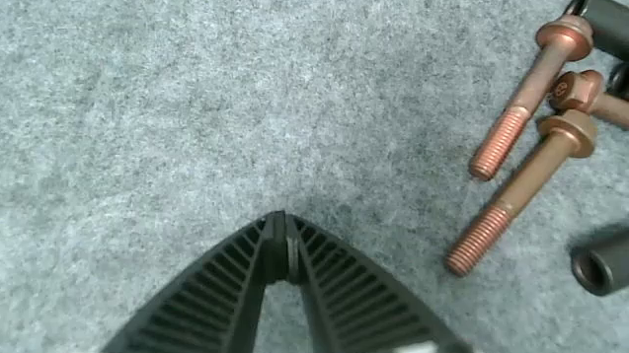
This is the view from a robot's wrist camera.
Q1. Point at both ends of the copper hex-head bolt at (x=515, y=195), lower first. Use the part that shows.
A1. (x=451, y=271) and (x=585, y=113)

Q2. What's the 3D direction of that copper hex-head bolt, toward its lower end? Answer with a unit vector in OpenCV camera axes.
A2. (-0.69, 0.70, -0.16)

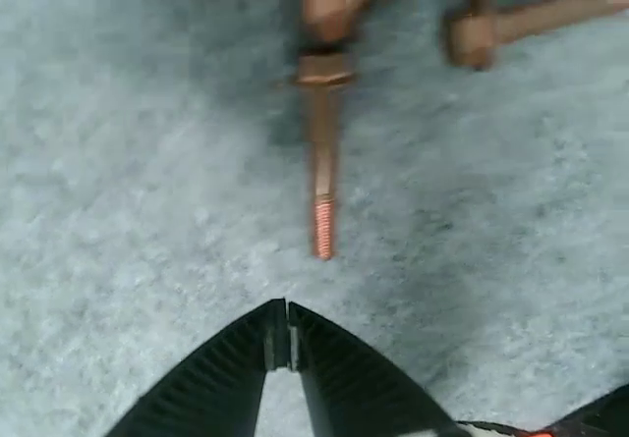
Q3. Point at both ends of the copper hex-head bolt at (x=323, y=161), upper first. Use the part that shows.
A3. (x=322, y=54) and (x=324, y=259)

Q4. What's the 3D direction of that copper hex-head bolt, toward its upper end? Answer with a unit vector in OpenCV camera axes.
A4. (-0.02, -0.83, -0.55)

